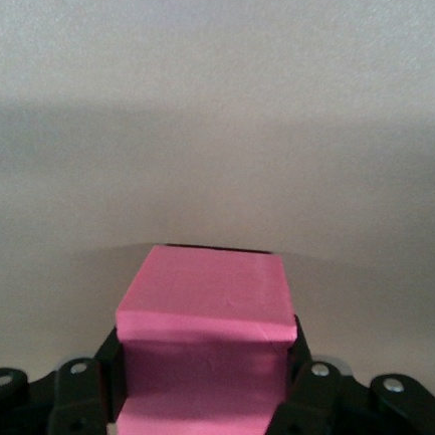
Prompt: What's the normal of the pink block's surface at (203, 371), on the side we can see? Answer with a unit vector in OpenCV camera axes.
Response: [-0.07, 0.34, -0.94]

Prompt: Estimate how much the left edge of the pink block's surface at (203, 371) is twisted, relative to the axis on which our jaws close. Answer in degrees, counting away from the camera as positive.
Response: 2

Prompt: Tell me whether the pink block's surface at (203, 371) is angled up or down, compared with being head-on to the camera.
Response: Down.

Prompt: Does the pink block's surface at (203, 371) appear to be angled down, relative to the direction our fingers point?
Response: Yes.

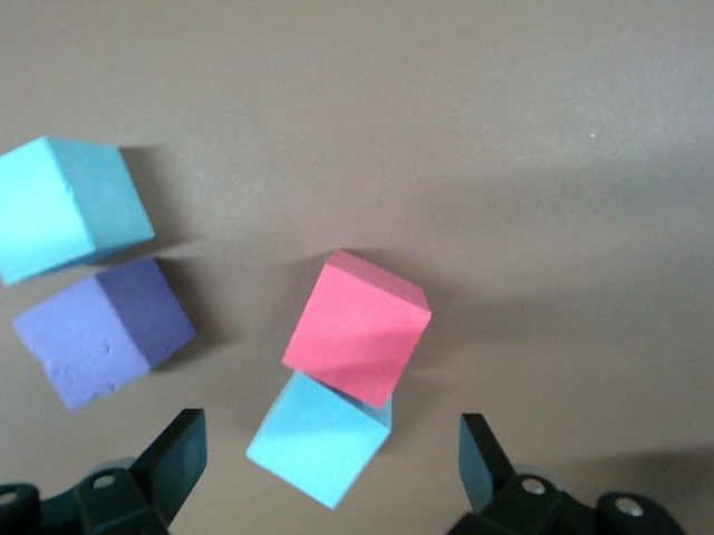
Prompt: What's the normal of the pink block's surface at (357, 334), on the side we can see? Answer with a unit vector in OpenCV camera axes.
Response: [-0.07, 0.16, -0.98]

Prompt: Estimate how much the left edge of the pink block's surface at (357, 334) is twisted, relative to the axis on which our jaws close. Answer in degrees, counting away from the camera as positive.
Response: 4

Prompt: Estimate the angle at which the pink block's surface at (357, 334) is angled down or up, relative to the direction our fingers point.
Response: 5° down.

